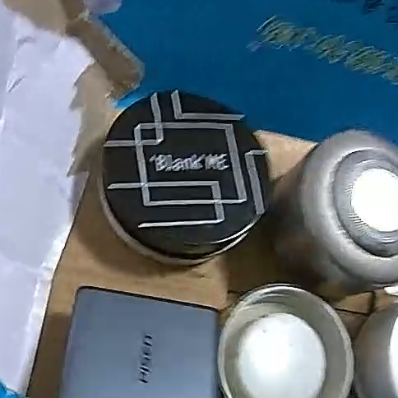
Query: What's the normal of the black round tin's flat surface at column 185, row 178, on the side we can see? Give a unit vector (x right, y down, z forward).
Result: [0.16, -0.33, -0.93]
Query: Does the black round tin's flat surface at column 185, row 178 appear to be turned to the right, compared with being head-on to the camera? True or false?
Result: True.
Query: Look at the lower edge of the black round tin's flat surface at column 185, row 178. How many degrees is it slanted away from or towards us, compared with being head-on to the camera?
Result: 22 degrees towards.
